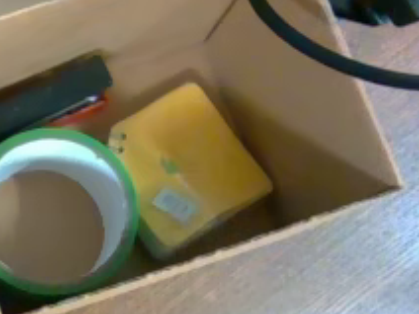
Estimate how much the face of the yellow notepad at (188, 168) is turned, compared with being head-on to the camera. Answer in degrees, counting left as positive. -18
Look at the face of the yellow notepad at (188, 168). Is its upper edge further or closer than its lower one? Further.
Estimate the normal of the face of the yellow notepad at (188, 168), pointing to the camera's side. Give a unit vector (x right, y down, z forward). (0.30, -0.41, -0.86)
